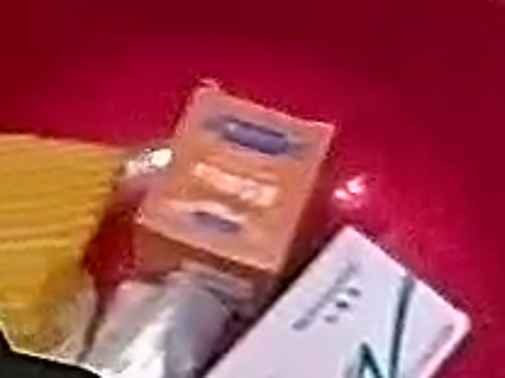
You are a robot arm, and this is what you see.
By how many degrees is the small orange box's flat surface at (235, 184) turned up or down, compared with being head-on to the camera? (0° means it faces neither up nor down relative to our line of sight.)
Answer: 23° up
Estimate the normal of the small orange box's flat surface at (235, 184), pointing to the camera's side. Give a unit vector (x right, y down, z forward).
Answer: (0.03, -0.38, -0.92)
